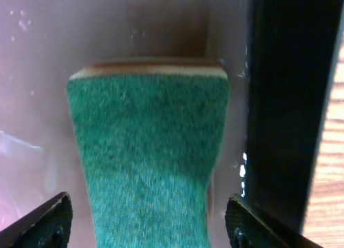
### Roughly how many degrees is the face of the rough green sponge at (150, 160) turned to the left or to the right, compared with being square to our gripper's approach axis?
left by 4 degrees

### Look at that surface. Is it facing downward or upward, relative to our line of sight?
down

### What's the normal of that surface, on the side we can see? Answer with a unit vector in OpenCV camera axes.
(0.02, 0.40, -0.92)

